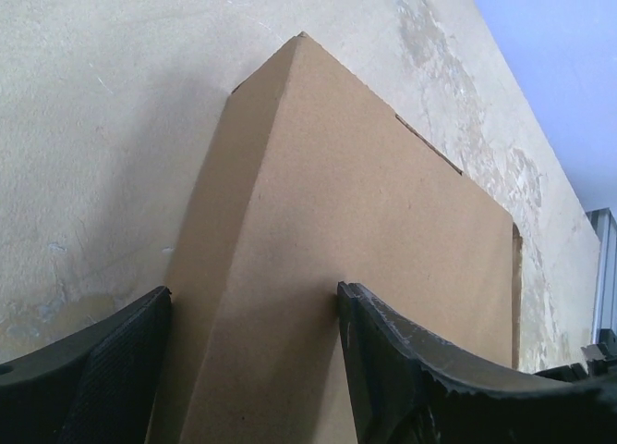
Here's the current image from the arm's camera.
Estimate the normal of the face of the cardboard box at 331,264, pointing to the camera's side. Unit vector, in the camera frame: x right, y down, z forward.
x=0.64, y=-0.15, z=-0.76
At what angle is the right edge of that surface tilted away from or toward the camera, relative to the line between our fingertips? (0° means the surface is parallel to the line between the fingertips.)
away by 35 deg
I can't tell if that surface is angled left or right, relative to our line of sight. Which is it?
right
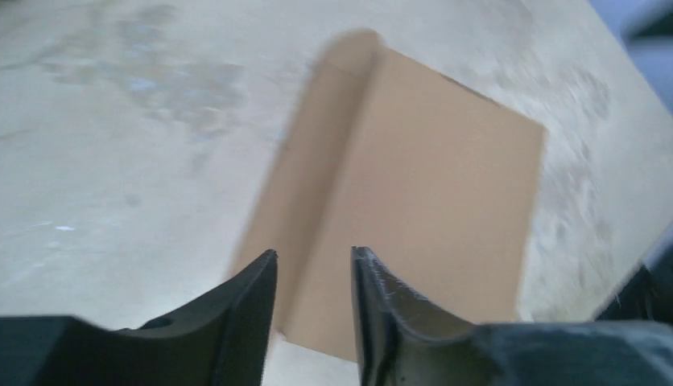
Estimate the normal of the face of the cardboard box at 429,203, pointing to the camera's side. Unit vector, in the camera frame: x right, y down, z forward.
x=0.23, y=-0.21, z=-0.95
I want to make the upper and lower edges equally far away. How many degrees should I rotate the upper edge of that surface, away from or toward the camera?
turn it toward the camera by 12 deg
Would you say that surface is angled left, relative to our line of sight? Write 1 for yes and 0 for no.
0
